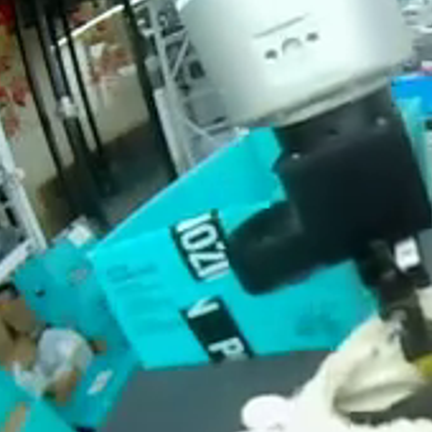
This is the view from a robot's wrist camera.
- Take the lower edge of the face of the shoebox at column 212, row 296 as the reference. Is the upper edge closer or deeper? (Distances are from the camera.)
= Closer.
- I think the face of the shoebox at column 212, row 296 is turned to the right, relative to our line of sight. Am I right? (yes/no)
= No.
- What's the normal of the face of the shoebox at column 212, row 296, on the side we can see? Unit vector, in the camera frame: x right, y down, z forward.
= x=-0.43, y=0.40, z=-0.81
